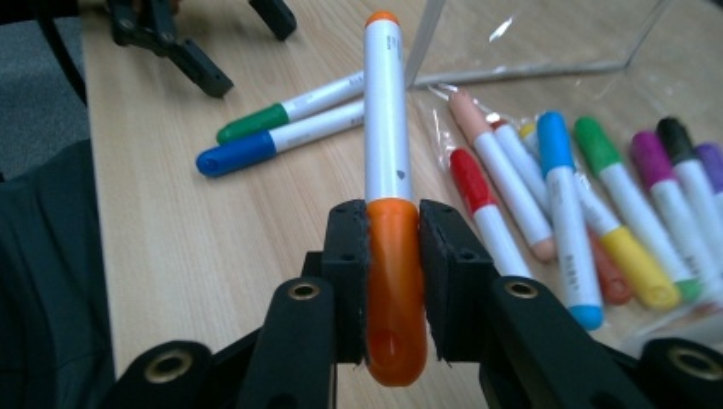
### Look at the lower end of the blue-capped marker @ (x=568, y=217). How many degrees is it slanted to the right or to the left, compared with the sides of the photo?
To the right by 10°

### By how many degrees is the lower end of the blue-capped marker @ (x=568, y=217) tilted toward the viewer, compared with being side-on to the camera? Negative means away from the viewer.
33

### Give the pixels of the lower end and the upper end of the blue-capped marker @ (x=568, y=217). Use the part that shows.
(x=588, y=329) and (x=548, y=112)

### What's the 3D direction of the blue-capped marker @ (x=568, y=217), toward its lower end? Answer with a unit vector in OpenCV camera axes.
x=-0.14, y=0.83, z=-0.53

